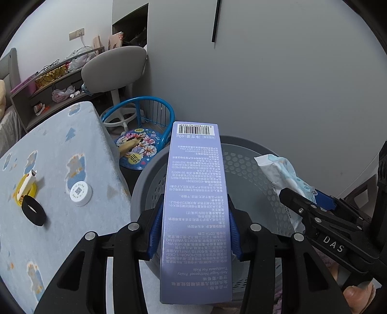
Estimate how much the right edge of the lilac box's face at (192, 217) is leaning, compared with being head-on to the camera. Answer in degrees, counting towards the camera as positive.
-4
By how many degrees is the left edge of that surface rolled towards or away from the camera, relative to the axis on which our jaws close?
Towards the camera by 4°
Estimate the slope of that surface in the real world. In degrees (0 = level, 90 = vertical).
5°
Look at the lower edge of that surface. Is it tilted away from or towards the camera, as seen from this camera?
Towards the camera
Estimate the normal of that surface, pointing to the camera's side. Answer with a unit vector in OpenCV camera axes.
(0.08, -0.61, -0.79)
